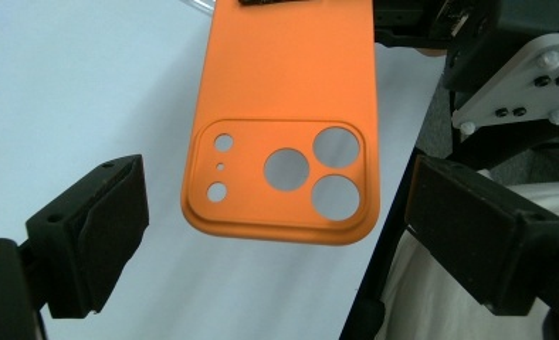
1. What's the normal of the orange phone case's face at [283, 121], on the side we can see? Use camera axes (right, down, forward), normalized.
x=-0.07, y=-0.34, z=-0.94
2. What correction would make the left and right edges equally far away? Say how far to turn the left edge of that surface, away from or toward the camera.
turn it toward the camera by 4°
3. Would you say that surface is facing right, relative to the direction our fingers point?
no
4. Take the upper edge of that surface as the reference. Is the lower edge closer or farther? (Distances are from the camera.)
closer
